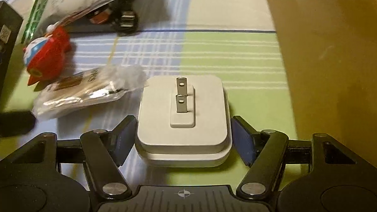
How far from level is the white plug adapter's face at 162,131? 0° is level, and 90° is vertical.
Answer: 6°
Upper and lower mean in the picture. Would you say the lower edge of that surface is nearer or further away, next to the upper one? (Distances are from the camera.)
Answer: Nearer
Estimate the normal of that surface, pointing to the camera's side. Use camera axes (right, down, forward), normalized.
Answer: (-0.02, -0.56, -0.83)
